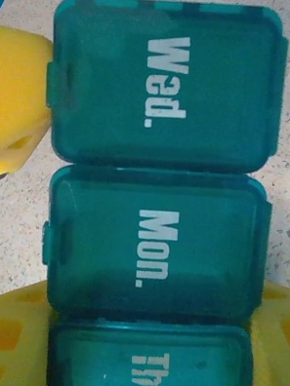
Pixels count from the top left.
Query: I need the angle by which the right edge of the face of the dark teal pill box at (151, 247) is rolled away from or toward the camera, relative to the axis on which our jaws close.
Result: toward the camera by 2 degrees
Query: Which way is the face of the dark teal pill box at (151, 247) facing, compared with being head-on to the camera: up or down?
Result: down
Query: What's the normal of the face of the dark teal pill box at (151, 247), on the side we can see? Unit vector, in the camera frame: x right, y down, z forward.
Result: x=-0.03, y=0.18, z=-0.98
